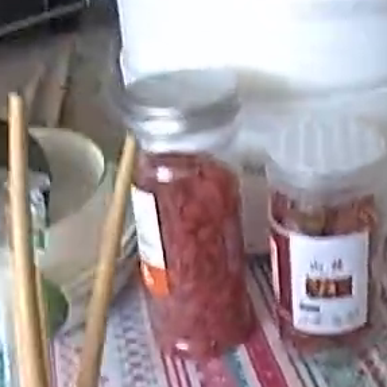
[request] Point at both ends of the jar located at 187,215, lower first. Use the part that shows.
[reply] 203,358 and 175,71
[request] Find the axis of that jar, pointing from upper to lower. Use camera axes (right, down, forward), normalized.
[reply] (0.09, 0.91, 0.41)
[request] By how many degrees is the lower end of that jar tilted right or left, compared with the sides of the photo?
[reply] right by 6°
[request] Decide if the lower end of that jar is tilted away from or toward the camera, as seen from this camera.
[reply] away
